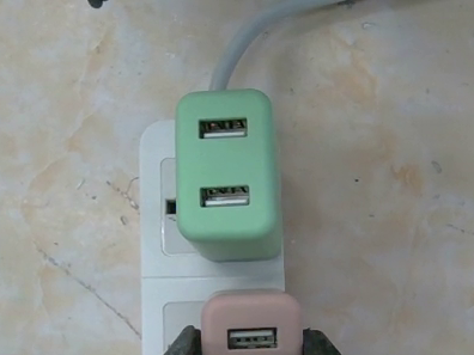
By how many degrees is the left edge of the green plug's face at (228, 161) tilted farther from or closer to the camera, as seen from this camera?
6° farther
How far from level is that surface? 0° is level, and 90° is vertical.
4°
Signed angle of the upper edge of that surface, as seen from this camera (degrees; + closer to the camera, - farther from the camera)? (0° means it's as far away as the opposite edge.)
-17
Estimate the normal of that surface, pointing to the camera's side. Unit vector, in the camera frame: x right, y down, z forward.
[-0.08, -0.26, -0.96]
